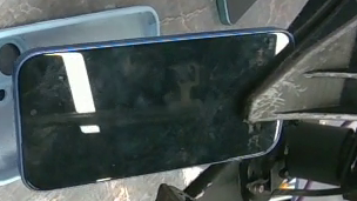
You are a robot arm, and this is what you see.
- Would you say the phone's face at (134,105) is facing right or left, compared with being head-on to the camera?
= right
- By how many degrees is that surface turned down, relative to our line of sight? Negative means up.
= 19
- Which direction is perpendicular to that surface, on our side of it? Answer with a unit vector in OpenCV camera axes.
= (0.51, 0.28, -0.81)
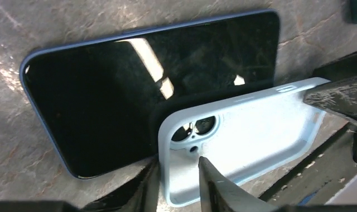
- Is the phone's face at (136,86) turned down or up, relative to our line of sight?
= down
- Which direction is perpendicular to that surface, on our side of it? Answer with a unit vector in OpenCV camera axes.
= (0.44, 0.33, -0.84)
